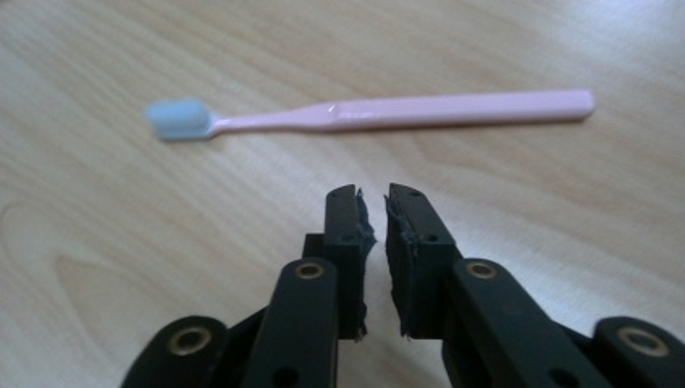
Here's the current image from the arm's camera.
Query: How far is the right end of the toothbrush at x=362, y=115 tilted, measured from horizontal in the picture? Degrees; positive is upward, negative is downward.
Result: 3
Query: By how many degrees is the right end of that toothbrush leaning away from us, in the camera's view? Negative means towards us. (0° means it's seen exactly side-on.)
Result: -2
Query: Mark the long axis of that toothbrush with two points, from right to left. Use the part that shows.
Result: x=593, y=102 and x=149, y=129
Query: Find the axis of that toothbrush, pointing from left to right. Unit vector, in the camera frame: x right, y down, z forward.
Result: [0.99, -0.04, -0.10]
